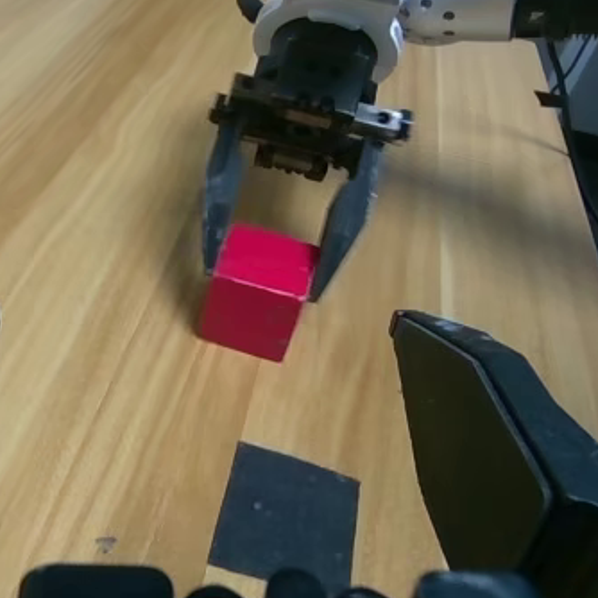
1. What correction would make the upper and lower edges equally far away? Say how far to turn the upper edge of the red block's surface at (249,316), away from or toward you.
turn it 38° away from me
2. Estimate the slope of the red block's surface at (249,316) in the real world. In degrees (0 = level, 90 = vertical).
88°
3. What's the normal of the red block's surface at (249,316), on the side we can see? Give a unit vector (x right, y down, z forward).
x=-0.17, y=0.58, z=-0.80
